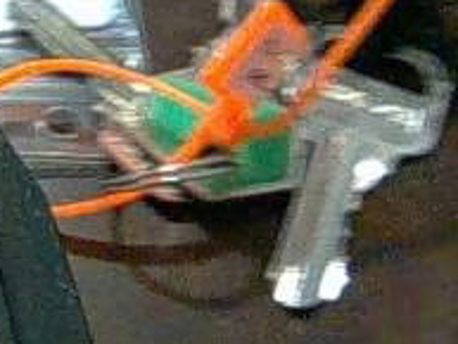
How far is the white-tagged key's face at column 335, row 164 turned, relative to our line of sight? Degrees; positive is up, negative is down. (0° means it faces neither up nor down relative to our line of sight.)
22
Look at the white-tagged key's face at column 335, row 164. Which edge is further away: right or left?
Right.
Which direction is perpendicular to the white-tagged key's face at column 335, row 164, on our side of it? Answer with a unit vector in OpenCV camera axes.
x=0.22, y=-0.34, z=-0.91
